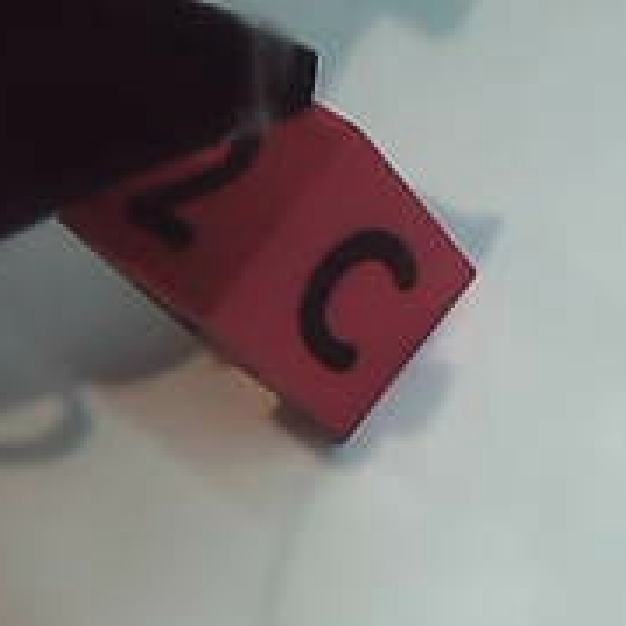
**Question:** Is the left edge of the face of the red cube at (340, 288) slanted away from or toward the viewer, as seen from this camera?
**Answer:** Toward.

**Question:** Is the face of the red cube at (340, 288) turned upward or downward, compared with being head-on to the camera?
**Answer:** Down.

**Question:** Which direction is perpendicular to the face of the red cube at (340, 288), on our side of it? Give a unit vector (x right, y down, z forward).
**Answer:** x=0.57, y=0.35, z=-0.74

